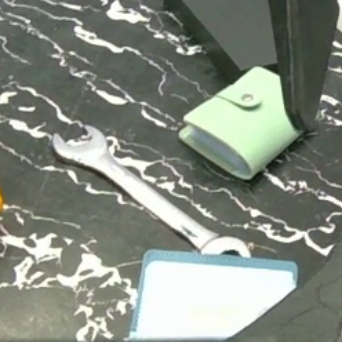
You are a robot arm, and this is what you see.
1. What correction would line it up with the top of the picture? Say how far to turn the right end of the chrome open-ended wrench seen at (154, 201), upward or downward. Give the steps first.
Ends: right (240, 267); left (60, 128)
Result: Turn it 38° up
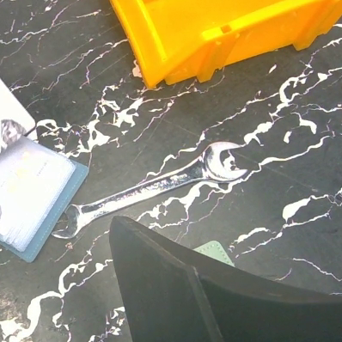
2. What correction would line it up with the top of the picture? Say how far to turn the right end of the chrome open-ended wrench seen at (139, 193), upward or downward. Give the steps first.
Ends: right (243, 152); left (50, 228)
Result: Turn it 21° down
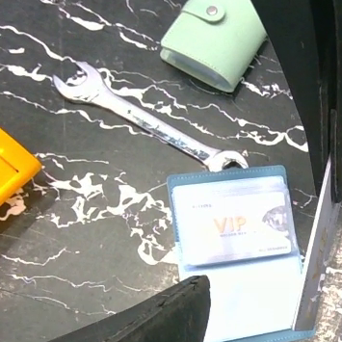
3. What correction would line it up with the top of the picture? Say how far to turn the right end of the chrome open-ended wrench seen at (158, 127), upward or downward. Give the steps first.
Ends: right (242, 176); left (56, 69)
Result: Turn it 30° up
